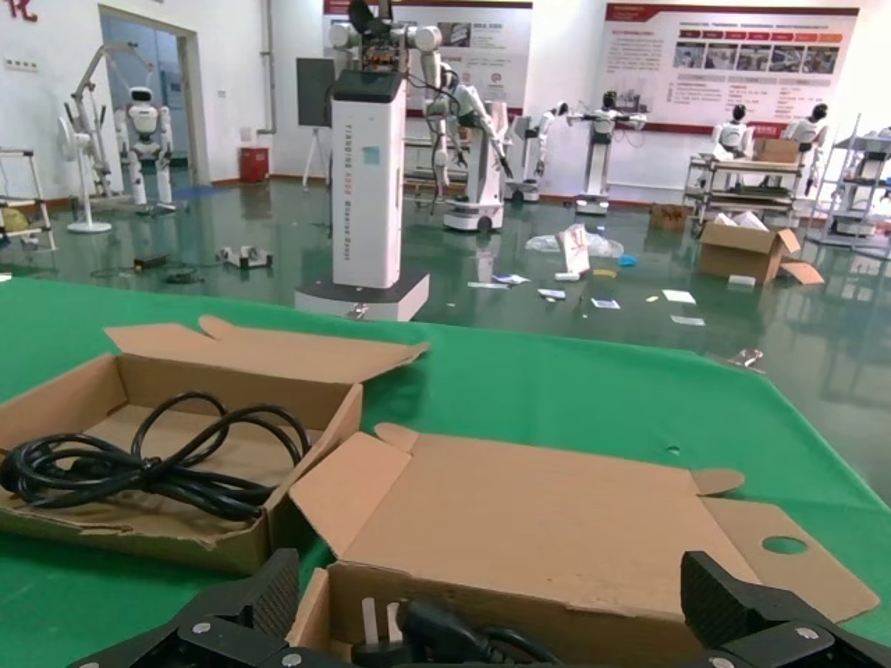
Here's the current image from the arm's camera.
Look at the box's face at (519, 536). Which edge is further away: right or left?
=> Right.
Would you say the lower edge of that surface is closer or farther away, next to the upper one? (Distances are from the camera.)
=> Closer.
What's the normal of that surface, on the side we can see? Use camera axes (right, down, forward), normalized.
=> x=0.10, y=-0.98, z=-0.14
